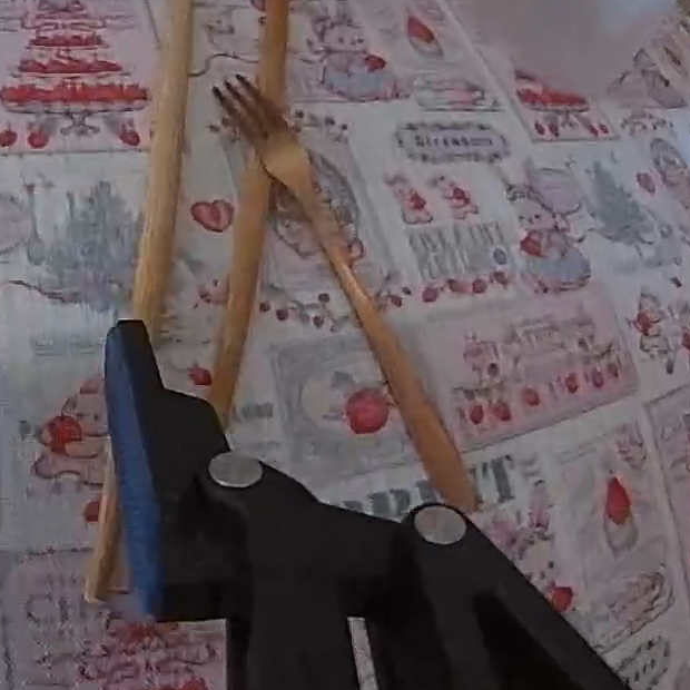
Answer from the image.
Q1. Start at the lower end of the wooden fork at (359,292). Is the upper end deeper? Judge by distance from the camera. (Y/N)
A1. Y

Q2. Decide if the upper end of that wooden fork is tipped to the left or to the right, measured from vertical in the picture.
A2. left

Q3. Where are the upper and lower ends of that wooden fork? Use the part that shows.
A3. (234,75) and (465,516)

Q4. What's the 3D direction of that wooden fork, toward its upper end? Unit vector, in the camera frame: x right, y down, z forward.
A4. [-0.46, -0.88, 0.15]

